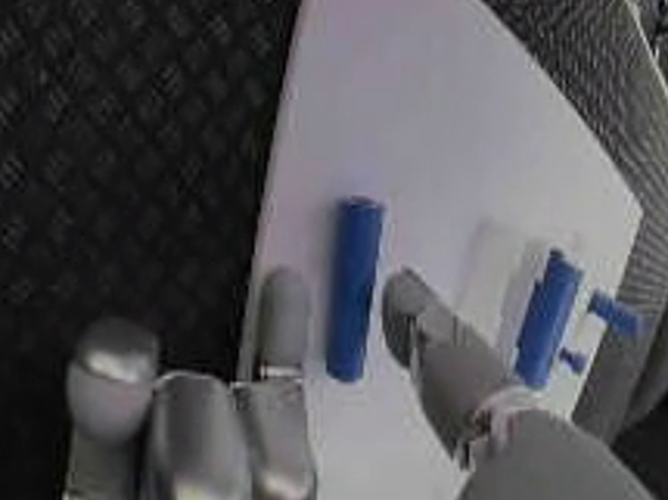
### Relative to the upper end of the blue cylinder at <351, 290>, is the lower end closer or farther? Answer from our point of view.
farther

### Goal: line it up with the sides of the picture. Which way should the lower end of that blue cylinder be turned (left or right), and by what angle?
turn it 6 degrees right

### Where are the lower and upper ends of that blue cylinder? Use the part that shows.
<343, 380> and <360, 198>

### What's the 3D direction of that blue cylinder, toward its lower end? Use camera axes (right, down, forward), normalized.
(-0.10, 0.97, 0.24)

